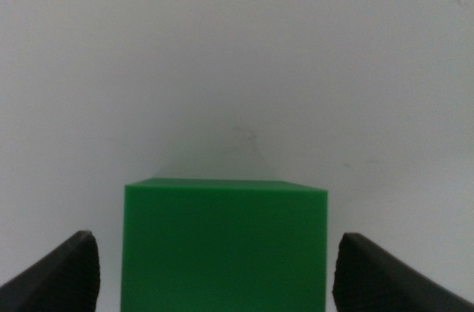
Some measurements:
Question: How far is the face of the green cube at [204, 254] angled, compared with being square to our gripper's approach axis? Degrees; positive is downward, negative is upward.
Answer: -23

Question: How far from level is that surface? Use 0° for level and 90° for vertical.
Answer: 2 degrees

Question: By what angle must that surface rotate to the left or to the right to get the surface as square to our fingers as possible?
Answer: turn it left by 2 degrees

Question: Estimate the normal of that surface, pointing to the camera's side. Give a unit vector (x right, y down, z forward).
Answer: x=0.13, y=-0.05, z=-0.99

